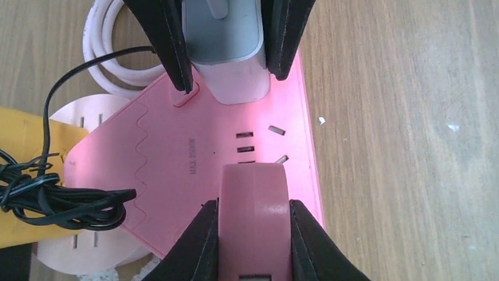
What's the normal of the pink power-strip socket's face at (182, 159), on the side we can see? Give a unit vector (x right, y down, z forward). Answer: [-0.16, -0.16, -0.98]
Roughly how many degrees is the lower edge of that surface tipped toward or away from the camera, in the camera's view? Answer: 6 deg toward the camera
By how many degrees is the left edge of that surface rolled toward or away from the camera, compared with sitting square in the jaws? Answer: 8 deg away from the camera
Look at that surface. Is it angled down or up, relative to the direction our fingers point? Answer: up
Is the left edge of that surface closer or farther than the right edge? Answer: farther
